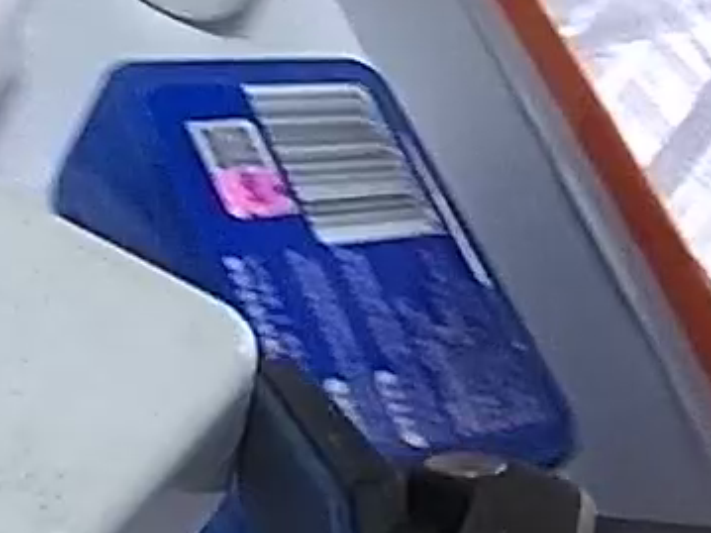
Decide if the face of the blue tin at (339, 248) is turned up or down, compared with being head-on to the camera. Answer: up
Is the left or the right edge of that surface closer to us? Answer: left
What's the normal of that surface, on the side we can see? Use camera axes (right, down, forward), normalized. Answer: x=0.37, y=-0.63, z=-0.68
